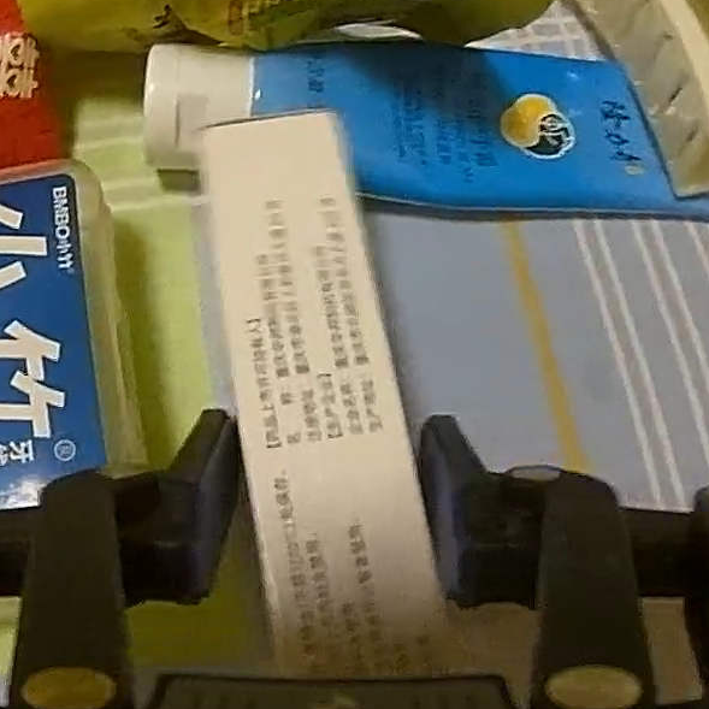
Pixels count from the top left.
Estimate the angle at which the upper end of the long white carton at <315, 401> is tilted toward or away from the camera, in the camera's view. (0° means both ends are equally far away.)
away by 20°
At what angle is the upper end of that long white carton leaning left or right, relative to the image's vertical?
left by 11°
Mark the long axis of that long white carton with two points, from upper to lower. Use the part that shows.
<263, 116> and <371, 684>
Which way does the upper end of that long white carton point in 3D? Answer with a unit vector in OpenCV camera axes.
[-0.19, -0.92, 0.35]
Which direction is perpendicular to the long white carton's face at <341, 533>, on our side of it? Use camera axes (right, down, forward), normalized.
[0.04, -0.29, -0.96]
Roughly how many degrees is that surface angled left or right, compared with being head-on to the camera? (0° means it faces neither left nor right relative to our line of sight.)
right by 1°
